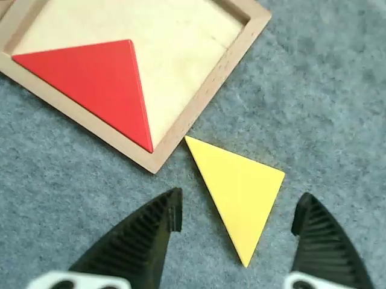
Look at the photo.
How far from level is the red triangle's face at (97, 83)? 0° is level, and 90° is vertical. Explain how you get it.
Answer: Normal (right, down, forward): x=0.10, y=0.06, z=-0.99
Up: x=0.05, y=0.11, z=-0.99
Result: 4 deg
